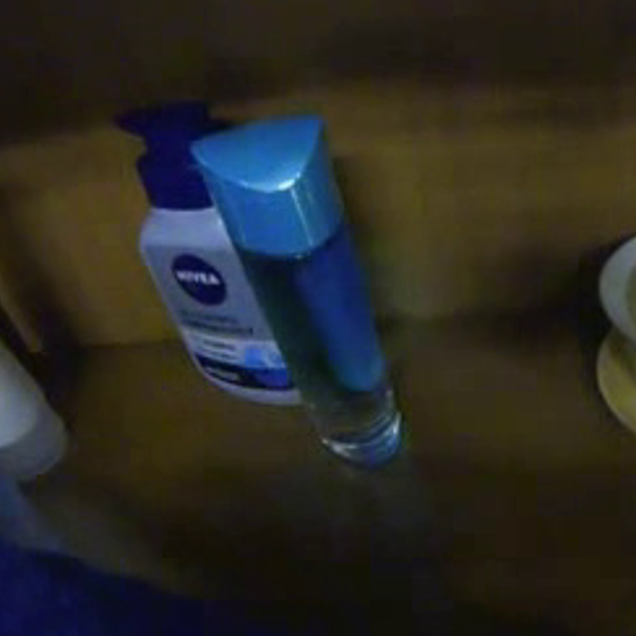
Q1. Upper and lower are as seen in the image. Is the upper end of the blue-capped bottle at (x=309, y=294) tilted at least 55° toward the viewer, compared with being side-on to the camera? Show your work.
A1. Ends: upper (x=254, y=123); lower (x=371, y=464)
Axis, lower to upper (right, down, forward): [-0.24, -0.75, -0.62]
Result: no

